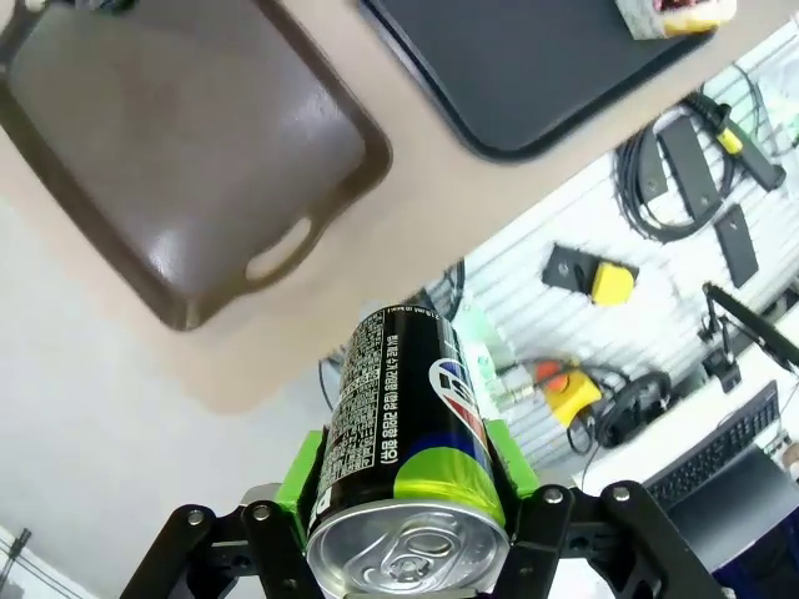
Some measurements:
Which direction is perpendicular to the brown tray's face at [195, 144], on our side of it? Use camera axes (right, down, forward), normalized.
[0.07, 0.45, -0.89]
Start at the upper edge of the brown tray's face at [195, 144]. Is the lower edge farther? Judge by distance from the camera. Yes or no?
Yes
